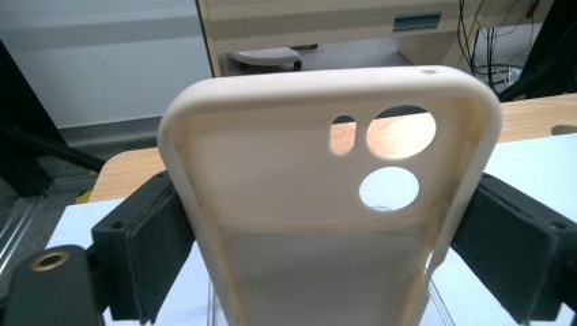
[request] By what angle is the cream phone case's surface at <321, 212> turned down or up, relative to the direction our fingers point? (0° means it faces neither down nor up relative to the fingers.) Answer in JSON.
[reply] {"direction": "down", "degrees": 13}
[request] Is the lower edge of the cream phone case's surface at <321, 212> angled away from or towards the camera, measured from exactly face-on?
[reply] Away.
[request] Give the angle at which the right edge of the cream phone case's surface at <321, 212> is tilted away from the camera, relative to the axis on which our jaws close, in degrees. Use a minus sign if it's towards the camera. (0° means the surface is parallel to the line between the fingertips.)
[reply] 0
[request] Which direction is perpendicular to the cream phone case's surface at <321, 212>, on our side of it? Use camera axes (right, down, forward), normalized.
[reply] [0.00, 0.51, -0.86]
